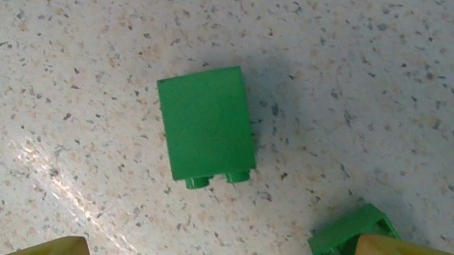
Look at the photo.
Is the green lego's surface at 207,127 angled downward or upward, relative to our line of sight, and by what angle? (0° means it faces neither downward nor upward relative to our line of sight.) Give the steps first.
Normal (right, down, forward): [-0.07, 0.04, -1.00]
Result: down by 2°
